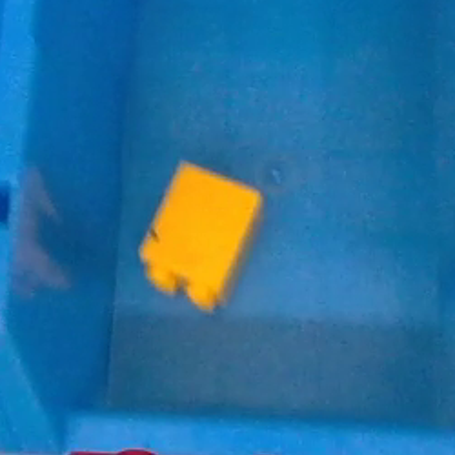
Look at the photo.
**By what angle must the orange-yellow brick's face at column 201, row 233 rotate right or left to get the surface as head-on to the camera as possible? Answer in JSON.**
{"turn": "right", "degrees": 5}

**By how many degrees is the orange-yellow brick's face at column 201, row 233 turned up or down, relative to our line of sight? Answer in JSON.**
{"direction": "up", "degrees": 12}

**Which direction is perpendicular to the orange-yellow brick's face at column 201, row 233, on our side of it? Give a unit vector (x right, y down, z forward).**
x=-0.05, y=-0.22, z=-0.97

